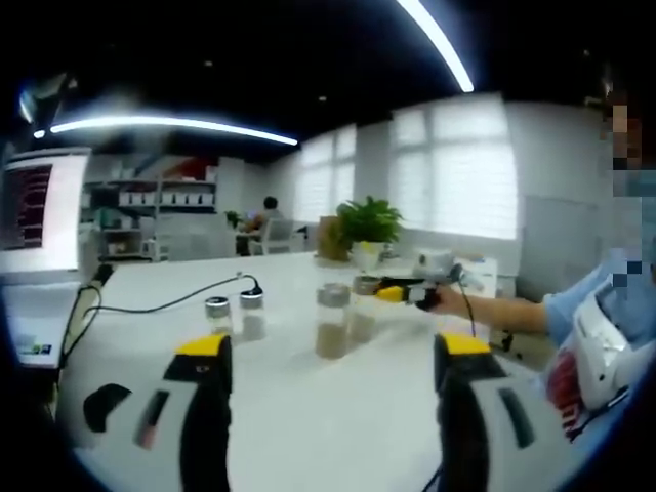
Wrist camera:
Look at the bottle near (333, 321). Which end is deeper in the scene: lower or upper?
lower
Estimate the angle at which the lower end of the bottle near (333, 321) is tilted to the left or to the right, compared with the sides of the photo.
left by 3 degrees
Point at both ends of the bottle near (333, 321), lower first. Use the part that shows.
(331, 359) and (334, 283)
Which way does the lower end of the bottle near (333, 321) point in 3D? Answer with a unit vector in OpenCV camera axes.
(-0.04, 0.99, 0.11)
